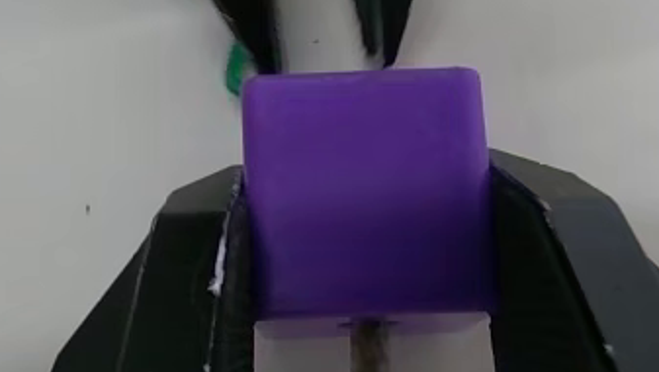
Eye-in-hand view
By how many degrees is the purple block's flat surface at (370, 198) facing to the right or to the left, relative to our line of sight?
0 degrees
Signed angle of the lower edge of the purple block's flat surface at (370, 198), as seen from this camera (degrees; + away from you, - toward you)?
-8
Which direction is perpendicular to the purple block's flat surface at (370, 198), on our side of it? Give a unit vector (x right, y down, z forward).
(-0.05, -0.16, -0.99)
